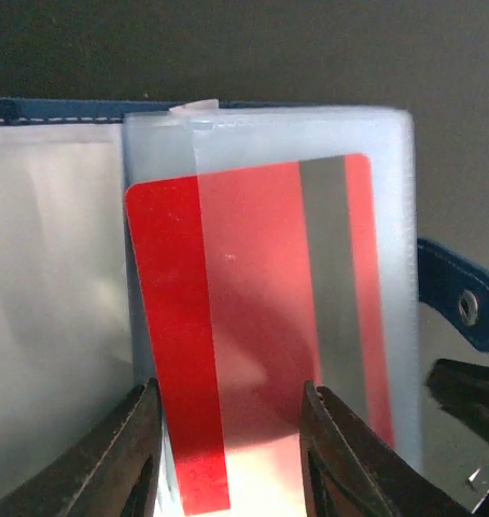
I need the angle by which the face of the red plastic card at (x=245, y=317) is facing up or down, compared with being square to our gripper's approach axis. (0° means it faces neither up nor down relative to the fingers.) up by 15°
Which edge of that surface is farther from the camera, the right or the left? right
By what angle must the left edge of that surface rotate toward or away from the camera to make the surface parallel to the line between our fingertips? turn it away from the camera by 24°
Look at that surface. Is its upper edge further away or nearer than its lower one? nearer
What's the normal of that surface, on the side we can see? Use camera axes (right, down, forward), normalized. [0.43, 0.16, -0.89]
